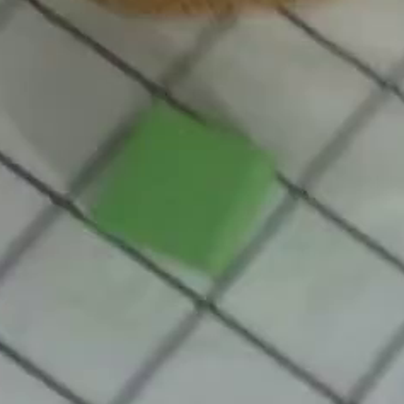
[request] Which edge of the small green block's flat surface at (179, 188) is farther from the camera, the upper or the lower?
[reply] the upper edge
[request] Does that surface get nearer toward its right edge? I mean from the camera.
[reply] yes
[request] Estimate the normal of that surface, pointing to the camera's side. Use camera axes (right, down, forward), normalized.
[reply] x=-0.14, y=-0.19, z=-0.97
